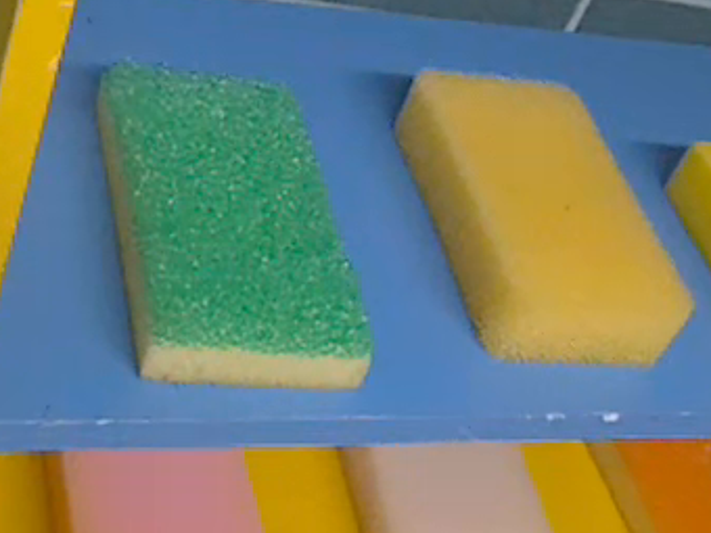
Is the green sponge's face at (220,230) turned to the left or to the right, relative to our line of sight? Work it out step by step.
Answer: Normal (right, down, forward): [0.32, -0.67, -0.67]
Result: To the right.
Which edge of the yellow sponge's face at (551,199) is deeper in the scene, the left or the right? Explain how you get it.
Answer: Normal (right, down, forward): [0.34, -0.67, -0.65]
Result: The right edge.
